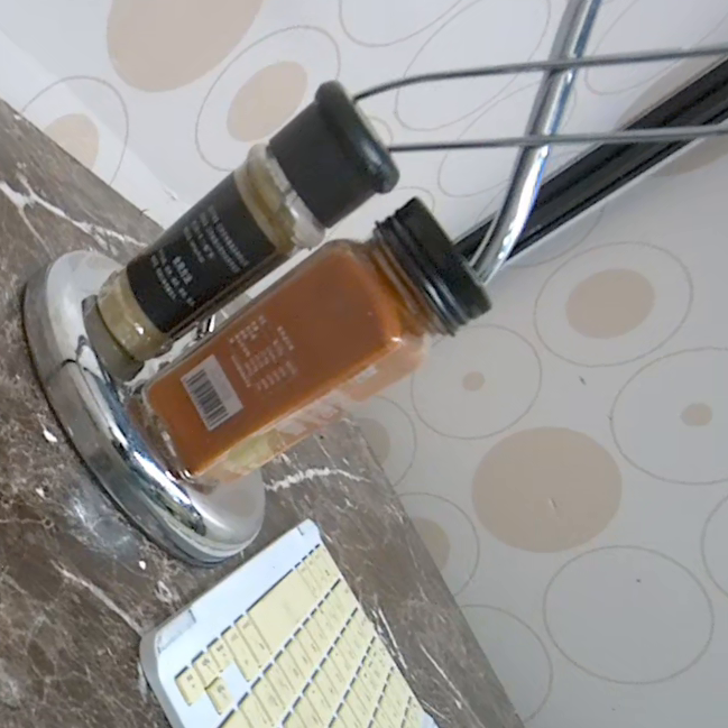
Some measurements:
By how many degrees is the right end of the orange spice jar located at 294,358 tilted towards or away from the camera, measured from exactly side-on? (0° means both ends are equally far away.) Towards by 8°.
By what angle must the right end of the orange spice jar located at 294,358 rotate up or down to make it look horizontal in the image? Turn it down by 35°.
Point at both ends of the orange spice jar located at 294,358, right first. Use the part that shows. 455,246 and 160,452
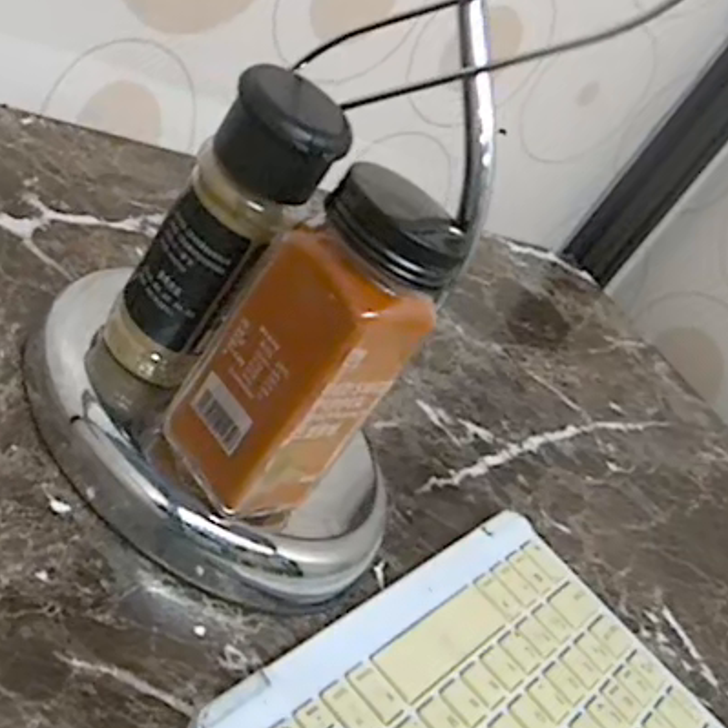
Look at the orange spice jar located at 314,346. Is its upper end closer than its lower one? Yep.
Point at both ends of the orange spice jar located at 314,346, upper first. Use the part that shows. 412,184 and 218,507
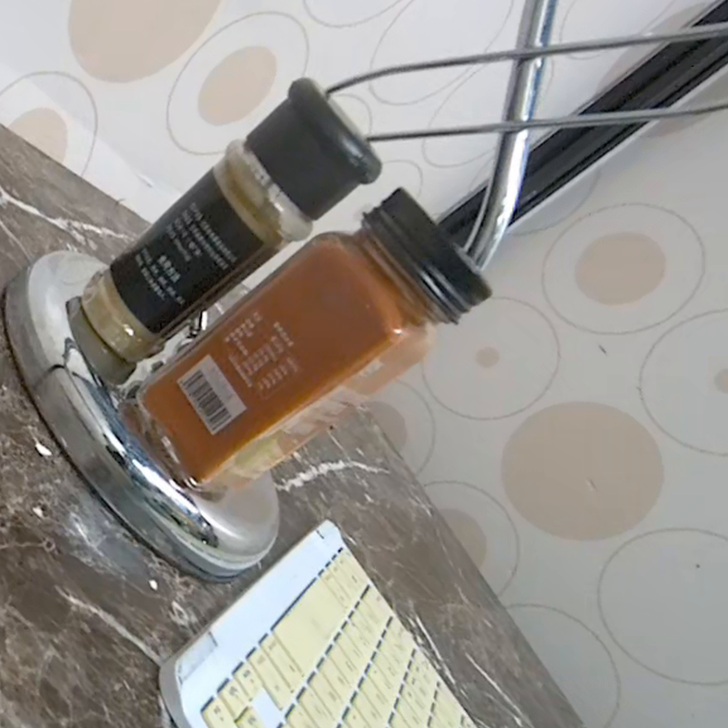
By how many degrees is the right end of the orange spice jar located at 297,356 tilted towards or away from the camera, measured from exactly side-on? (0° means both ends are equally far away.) Towards by 7°.
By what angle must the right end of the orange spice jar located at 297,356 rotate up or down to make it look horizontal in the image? Turn it down by 40°.
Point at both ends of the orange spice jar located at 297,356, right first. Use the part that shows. 445,233 and 167,465
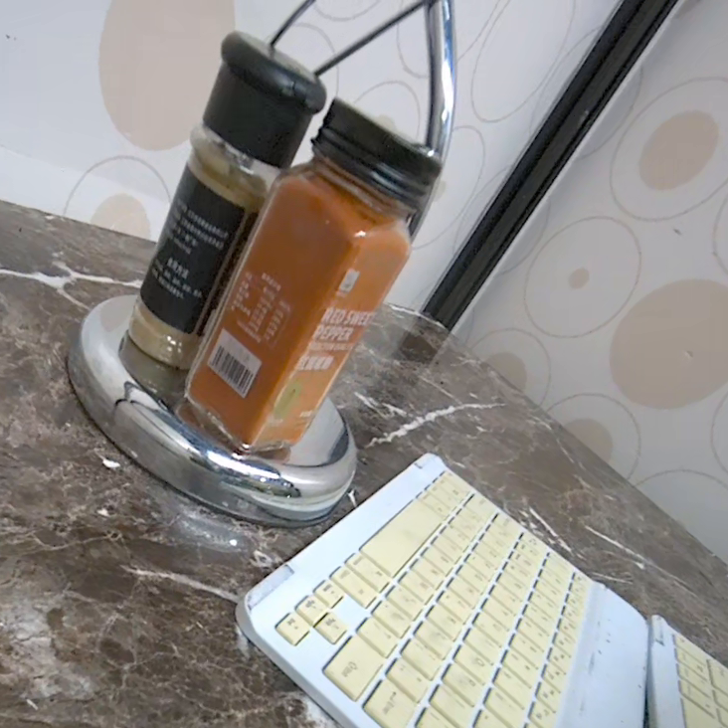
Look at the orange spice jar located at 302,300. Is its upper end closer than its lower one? Yep.
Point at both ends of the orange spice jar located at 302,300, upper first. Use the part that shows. 396,128 and 225,442
